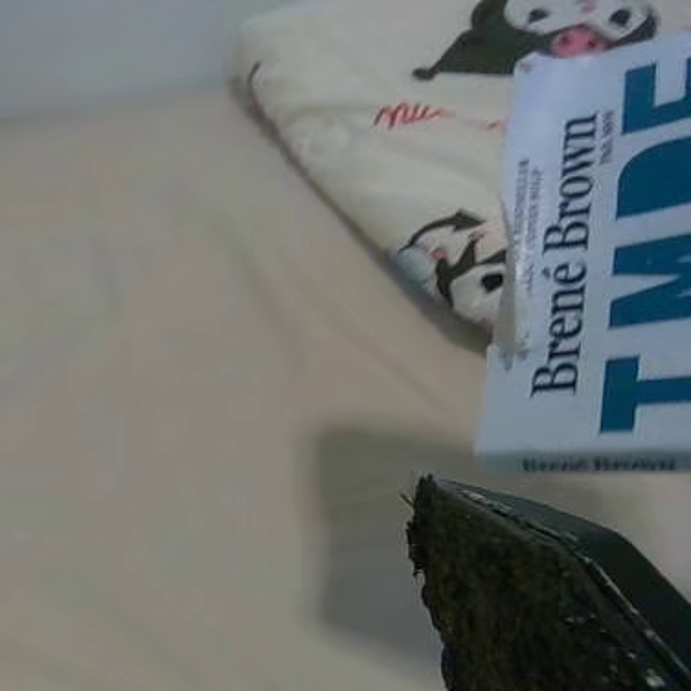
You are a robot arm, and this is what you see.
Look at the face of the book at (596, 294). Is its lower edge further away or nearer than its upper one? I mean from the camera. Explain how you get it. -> Normal (right, down, forward): x=-0.47, y=-0.26, z=-0.84
Result: nearer
